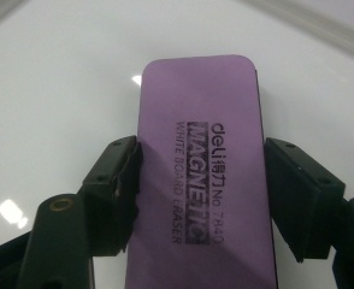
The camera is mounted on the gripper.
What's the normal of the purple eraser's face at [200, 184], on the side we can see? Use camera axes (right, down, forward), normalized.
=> x=-0.09, y=-0.31, z=-0.95
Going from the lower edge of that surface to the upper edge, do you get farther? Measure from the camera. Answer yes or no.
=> yes
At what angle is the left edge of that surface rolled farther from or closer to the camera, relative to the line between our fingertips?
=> farther from the camera by 6°
